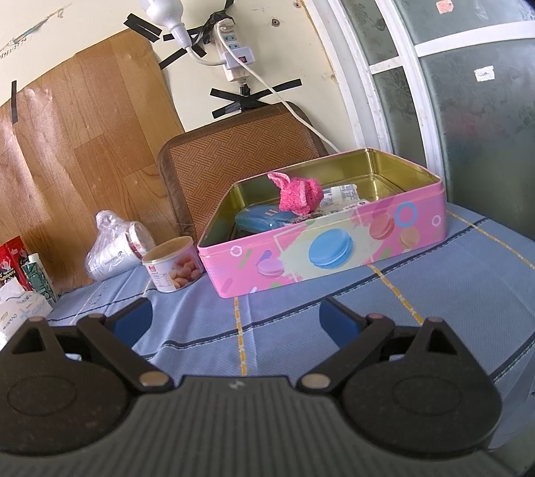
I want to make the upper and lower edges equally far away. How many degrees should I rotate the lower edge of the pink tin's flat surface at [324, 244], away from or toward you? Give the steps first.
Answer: Normal (right, down, forward): [-0.05, 0.39, -0.92]
Result: Turn it toward me by 25 deg
